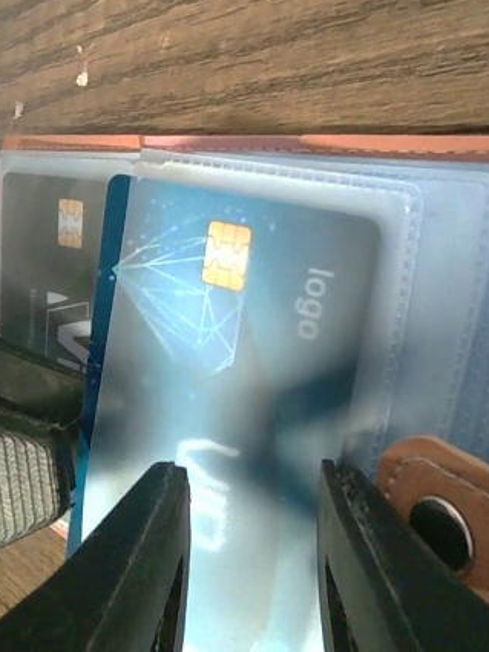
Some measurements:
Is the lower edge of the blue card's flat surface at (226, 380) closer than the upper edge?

no

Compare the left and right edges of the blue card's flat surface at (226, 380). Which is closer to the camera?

right

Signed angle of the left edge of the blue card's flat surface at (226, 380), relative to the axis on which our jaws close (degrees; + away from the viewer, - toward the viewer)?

32

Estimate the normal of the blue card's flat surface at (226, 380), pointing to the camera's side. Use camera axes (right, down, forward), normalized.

(-0.54, 0.08, -0.84)

